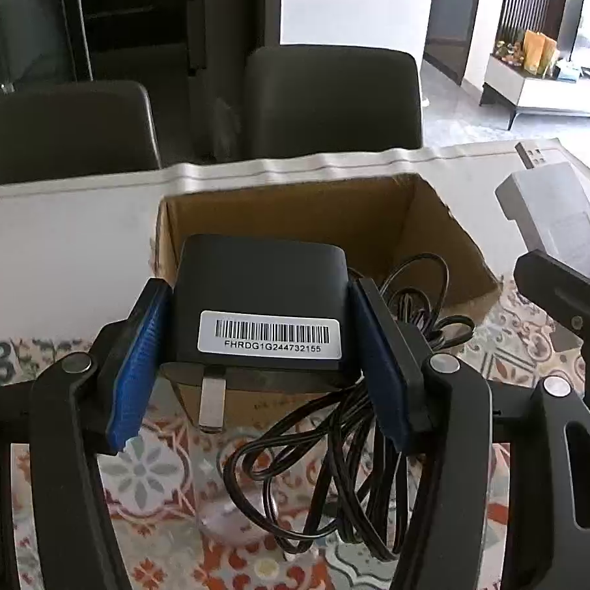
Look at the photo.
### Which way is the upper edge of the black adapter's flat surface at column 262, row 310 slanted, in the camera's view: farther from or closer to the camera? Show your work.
Normal (right, down, forward): (0.14, -0.45, -0.88)
Result: Farther from the camera.

